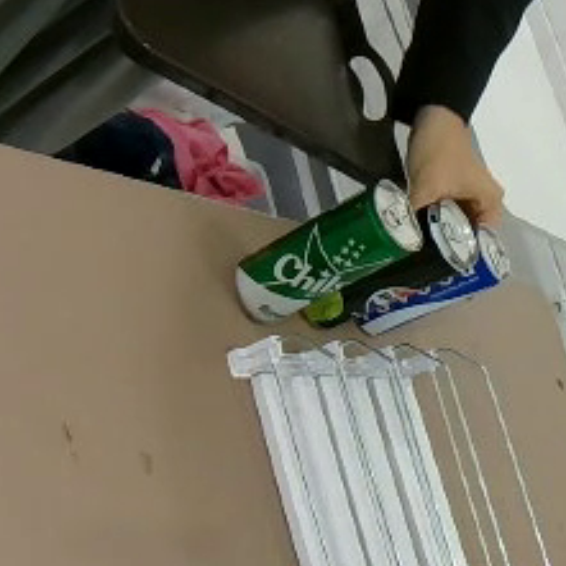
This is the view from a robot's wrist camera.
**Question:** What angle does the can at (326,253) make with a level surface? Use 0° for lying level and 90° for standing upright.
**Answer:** 87 degrees.

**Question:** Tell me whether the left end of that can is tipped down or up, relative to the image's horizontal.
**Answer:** Down.

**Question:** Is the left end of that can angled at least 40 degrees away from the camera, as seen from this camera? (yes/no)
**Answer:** No.

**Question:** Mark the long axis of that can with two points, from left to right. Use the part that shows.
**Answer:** (240,299) and (412,207)

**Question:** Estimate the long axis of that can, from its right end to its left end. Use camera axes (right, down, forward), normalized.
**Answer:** x=-0.75, y=0.40, z=0.52

